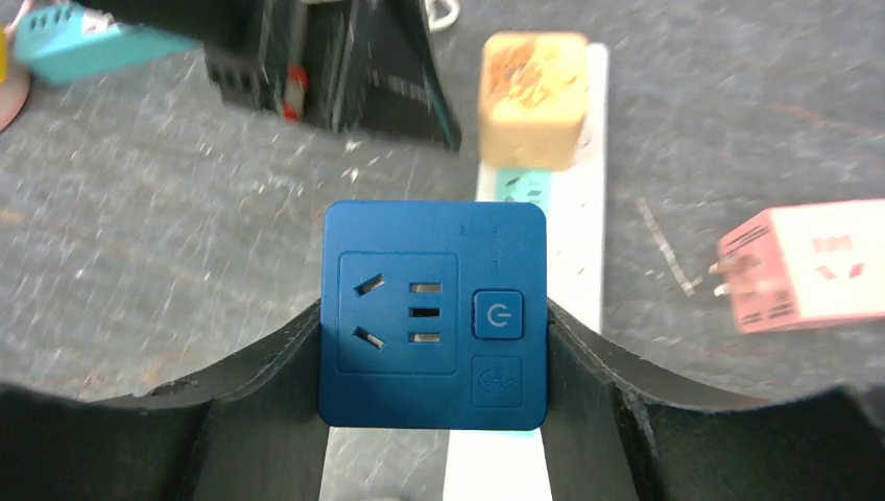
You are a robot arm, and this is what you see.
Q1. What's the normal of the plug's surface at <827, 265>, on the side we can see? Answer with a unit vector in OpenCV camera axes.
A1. x=-0.13, y=-0.30, z=-0.94

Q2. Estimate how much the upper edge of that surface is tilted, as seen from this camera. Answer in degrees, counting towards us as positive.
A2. -19

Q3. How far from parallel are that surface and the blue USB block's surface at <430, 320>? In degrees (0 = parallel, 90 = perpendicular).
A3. 13°

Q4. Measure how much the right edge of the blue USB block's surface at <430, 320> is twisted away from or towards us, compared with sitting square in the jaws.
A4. 2° towards

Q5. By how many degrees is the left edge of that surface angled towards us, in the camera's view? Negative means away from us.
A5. -3

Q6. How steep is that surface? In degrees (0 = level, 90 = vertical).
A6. 12°

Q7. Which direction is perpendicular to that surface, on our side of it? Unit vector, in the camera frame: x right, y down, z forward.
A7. x=-0.03, y=-0.11, z=-0.99

